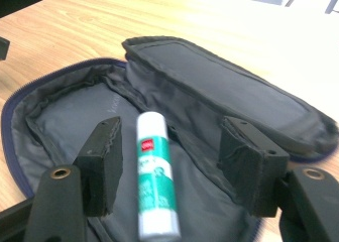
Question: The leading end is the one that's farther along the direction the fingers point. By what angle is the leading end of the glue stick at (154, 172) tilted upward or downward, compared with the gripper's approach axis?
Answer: upward by 33°

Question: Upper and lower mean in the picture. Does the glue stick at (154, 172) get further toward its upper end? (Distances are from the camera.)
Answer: yep

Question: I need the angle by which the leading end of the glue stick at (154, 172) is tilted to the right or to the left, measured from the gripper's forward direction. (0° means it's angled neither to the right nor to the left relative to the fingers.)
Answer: to the left by 5°

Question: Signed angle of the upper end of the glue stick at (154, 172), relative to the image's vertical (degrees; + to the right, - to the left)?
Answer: -5

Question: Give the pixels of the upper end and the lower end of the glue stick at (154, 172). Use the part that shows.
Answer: (149, 112) and (161, 241)

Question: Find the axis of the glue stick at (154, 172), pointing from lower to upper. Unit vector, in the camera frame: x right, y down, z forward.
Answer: (-0.13, -0.76, 0.64)

